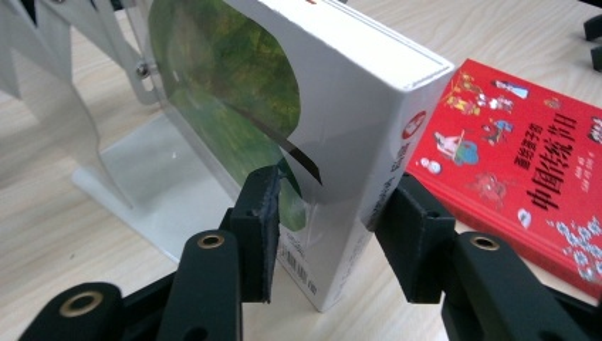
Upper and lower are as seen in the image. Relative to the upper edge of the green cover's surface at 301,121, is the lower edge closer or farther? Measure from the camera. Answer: Farther.
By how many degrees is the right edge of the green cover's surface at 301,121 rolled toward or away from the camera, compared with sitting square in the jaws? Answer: 49° toward.
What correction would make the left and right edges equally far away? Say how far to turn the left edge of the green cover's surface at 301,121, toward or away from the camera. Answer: Turn it 53° toward the camera.
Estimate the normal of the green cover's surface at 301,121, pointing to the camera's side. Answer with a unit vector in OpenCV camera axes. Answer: x=-0.76, y=0.41, z=-0.51
